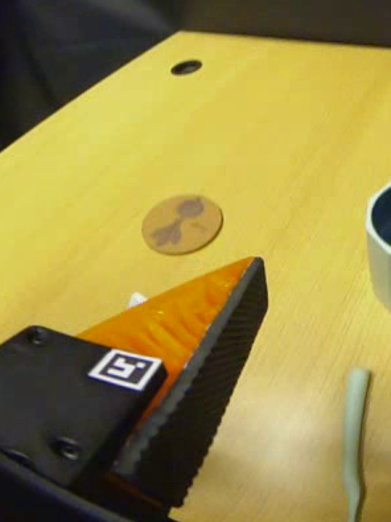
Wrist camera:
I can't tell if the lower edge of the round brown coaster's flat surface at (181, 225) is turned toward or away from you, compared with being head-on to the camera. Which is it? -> toward
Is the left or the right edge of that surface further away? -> left
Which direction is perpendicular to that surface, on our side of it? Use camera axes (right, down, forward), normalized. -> [-0.33, -0.52, -0.78]
